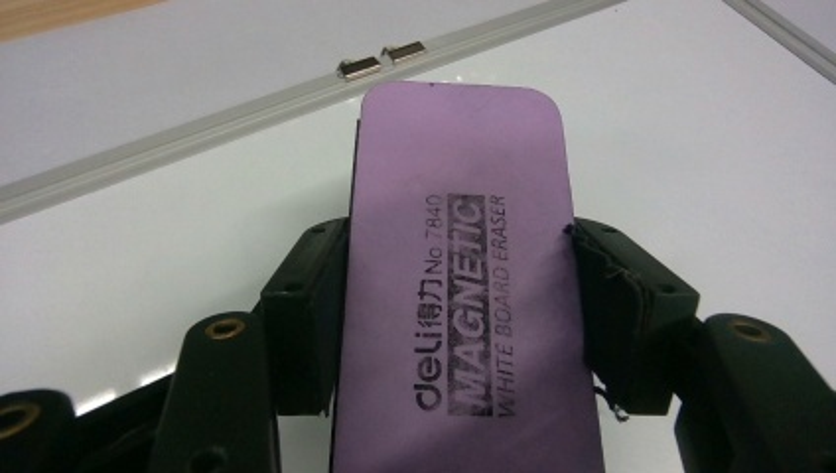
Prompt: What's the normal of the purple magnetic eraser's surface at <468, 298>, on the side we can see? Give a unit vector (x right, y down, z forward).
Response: [0.05, -0.37, -0.93]

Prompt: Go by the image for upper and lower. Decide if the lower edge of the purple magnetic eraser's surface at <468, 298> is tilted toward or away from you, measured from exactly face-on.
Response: toward

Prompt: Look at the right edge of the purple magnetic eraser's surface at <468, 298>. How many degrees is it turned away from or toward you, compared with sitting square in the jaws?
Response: away by 3°

